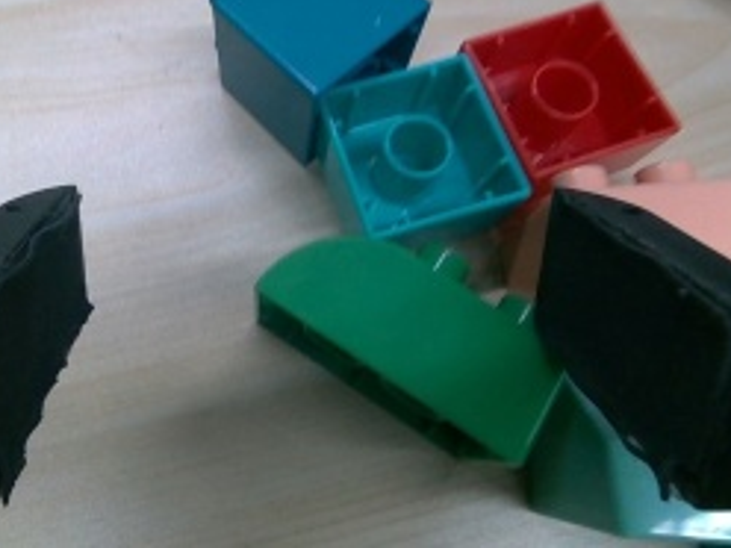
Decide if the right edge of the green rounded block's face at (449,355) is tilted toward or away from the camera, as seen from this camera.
Away.

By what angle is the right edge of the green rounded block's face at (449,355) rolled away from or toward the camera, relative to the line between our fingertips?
Toward by 1°.

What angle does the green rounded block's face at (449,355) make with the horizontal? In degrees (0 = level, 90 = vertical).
3°.

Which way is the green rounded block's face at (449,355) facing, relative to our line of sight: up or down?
Up.

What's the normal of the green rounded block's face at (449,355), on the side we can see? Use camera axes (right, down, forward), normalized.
[0.15, -0.29, -0.95]

